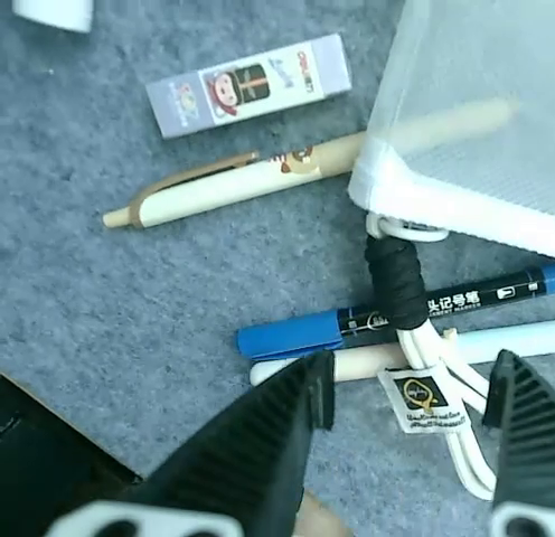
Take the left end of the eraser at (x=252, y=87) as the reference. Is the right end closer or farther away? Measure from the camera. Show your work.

Ends: right (x=346, y=64); left (x=153, y=111)
Axis, left to right (right, down, forward): (0.94, -0.21, -0.26)
Result: Closer

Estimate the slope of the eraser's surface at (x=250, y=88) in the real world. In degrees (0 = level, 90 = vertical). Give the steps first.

Normal (right, down, forward): (-0.19, 0.32, -0.93)
Up: (-0.18, 0.36, -0.92)
Result: 2 degrees

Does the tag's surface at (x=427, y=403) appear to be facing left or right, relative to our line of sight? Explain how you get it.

Normal (right, down, forward): (-0.56, 0.47, -0.68)
Result: Left

